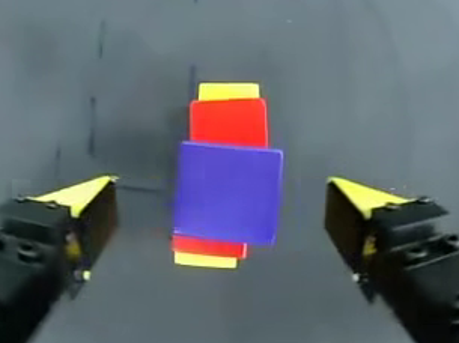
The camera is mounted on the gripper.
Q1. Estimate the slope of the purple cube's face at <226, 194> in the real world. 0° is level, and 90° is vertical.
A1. 9 degrees

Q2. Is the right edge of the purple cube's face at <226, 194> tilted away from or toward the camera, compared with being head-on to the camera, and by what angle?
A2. 7 degrees toward

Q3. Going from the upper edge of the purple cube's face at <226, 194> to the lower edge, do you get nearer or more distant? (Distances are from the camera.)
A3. More distant

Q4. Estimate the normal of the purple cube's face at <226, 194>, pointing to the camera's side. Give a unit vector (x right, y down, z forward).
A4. (-0.10, 0.18, -0.98)

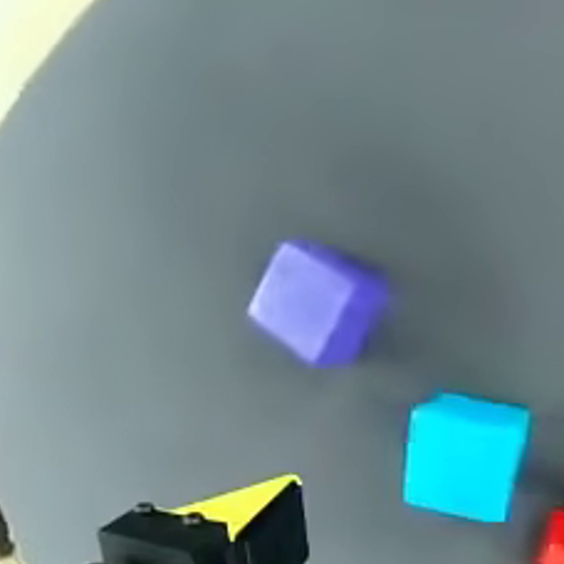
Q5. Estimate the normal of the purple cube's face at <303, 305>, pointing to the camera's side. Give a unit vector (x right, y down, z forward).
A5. (-0.54, -0.07, -0.84)

